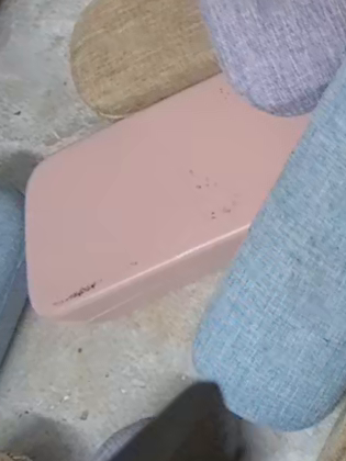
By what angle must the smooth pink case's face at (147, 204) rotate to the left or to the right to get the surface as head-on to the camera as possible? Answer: turn it 39 degrees to the right
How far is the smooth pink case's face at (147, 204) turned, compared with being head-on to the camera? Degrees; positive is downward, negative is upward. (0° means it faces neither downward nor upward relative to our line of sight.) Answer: -9
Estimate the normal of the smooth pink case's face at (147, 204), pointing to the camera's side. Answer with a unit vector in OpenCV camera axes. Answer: (-0.60, -0.10, -0.80)
